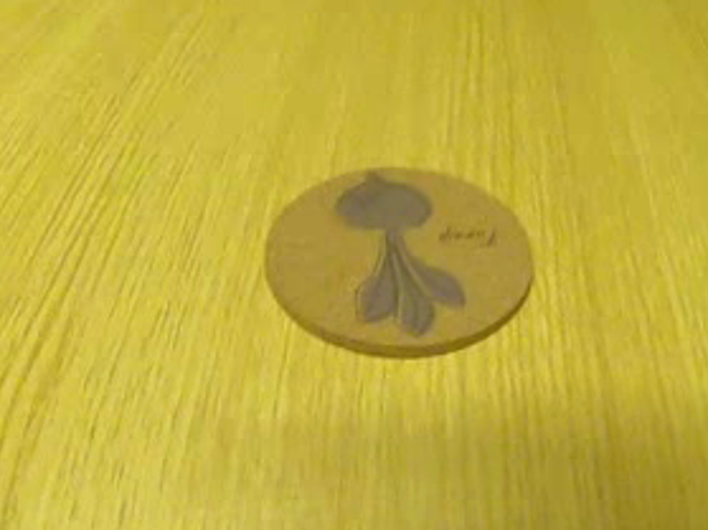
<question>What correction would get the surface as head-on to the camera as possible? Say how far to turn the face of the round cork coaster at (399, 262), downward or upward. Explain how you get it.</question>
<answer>Normal (right, down, forward): (-0.02, -0.69, -0.72)
Result: turn it downward by 44°</answer>
